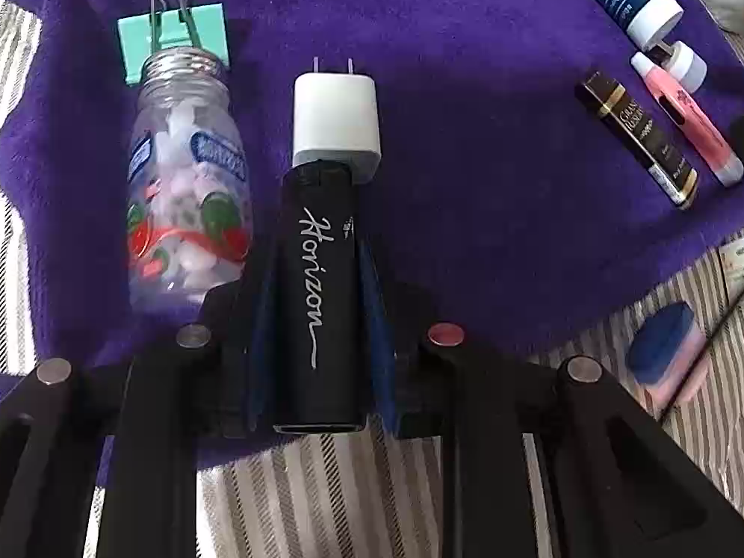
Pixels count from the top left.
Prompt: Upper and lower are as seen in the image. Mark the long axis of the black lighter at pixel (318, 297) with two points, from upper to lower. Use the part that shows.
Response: (311, 161) and (325, 432)

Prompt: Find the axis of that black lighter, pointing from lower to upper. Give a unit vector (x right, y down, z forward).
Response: x=-0.10, y=-0.95, z=0.31

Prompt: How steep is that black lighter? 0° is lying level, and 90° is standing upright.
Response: 8°.

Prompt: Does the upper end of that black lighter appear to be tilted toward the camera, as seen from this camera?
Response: No.

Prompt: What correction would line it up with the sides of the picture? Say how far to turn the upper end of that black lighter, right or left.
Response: Turn it right by 3°.

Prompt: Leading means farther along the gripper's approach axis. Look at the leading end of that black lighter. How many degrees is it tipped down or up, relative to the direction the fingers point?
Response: Up by 38°.

